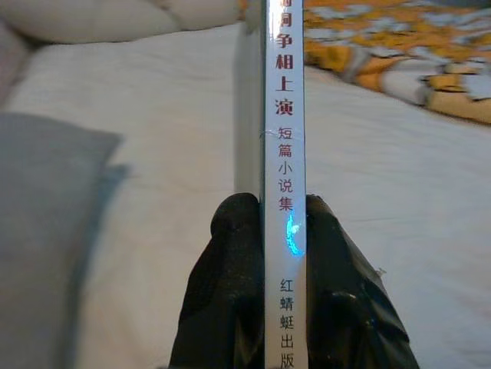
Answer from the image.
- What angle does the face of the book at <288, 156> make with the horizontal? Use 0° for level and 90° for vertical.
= 38°.
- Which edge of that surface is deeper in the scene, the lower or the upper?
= Upper.
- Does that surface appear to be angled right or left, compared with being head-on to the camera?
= Right.
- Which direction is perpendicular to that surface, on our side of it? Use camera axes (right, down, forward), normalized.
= (0.07, -0.22, -0.97)
